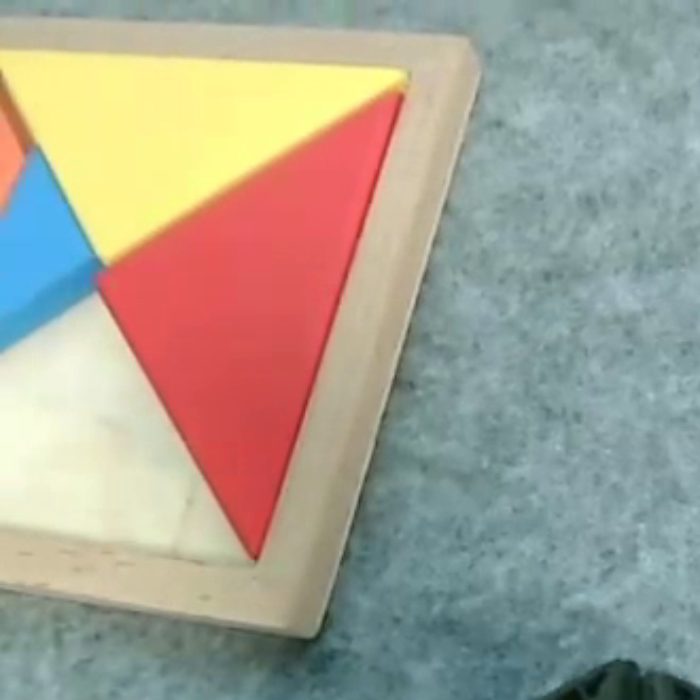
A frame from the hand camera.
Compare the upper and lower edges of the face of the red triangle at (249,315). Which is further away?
upper

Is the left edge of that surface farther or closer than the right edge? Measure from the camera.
farther

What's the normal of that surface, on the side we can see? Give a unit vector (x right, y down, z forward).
[-0.41, -0.45, -0.80]

